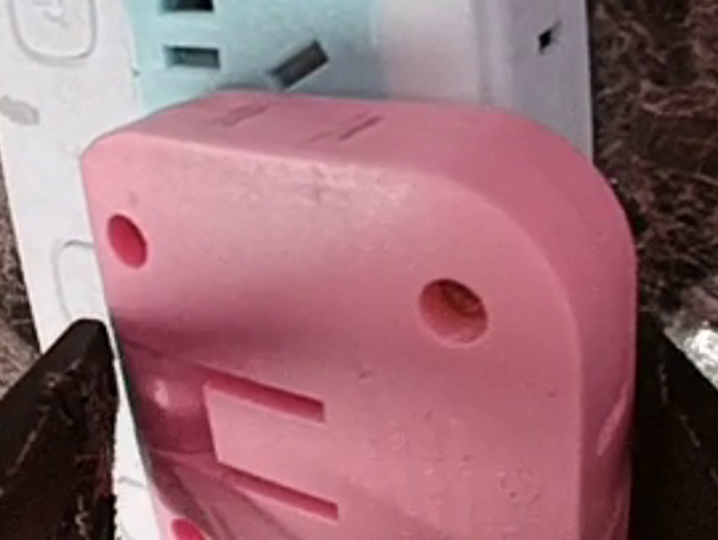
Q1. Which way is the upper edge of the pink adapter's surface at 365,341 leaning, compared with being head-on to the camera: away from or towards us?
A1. Towards.

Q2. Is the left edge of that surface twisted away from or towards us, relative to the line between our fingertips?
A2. Away.

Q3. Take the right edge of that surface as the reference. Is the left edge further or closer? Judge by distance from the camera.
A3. Further.

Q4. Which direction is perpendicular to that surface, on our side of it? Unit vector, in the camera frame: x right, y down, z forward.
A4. x=-0.51, y=0.43, z=-0.75

